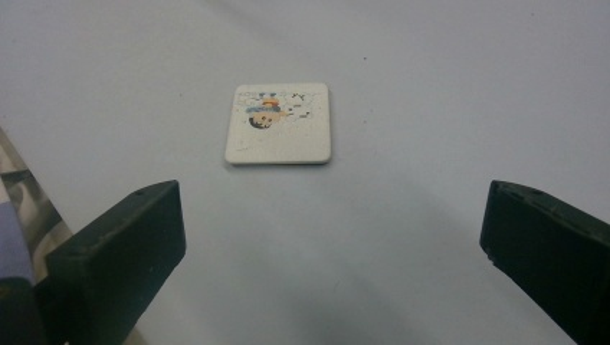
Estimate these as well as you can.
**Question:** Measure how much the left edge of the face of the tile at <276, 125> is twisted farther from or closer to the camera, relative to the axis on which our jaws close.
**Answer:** 2° farther from the camera

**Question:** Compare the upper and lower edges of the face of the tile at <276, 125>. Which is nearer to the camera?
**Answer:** the lower edge

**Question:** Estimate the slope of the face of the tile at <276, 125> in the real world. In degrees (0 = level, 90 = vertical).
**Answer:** 2°

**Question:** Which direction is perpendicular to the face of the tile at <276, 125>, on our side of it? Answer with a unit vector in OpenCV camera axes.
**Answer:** [-0.02, -0.47, -0.88]

